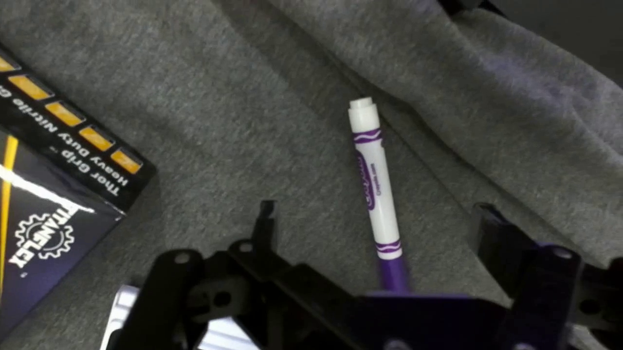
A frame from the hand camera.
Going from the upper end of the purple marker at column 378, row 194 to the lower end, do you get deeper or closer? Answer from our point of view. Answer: deeper
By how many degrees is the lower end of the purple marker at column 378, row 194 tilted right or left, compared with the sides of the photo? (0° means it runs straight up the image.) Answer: right by 12 degrees
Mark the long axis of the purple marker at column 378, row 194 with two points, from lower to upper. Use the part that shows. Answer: column 398, row 294 and column 358, row 99
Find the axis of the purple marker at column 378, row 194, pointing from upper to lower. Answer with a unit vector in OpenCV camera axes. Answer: x=0.23, y=0.95, z=0.20
